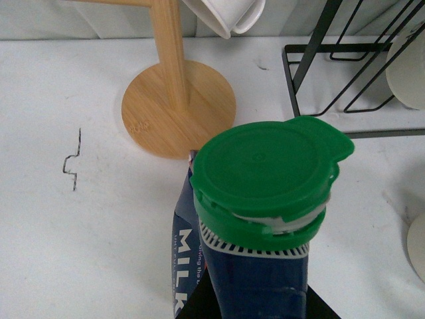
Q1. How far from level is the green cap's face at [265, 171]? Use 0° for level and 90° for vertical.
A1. 23 degrees

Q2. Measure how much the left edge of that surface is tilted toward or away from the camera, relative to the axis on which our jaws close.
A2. 10 degrees away

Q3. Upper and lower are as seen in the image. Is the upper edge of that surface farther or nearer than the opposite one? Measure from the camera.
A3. Farther

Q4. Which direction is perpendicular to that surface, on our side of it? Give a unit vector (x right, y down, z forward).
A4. [-0.15, -0.68, -0.72]

